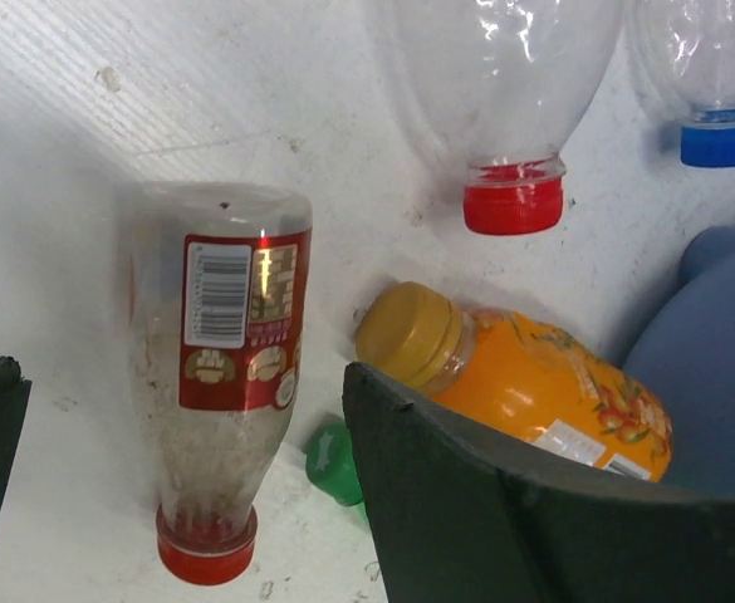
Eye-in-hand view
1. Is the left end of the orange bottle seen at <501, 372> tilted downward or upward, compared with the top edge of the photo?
Upward
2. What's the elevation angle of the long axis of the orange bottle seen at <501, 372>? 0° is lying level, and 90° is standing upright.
22°
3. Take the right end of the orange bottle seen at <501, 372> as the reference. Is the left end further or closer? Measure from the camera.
Closer
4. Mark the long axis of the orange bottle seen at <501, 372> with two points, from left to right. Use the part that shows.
<366, 311> and <676, 451>
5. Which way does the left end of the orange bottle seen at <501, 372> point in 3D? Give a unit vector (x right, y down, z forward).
(-0.88, -0.41, -0.23)
